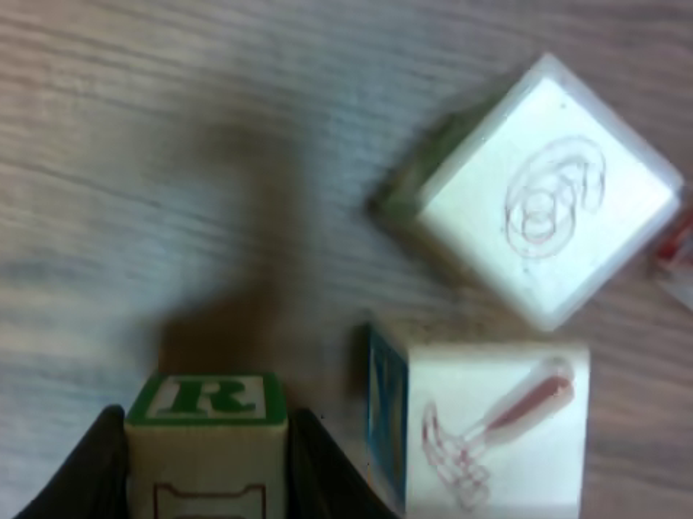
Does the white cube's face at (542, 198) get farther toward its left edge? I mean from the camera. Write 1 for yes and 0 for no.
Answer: 0
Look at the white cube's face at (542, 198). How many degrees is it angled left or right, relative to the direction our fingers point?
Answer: 5 degrees left.
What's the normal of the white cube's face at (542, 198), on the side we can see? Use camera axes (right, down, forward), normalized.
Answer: x=0.17, y=0.09, z=-0.98
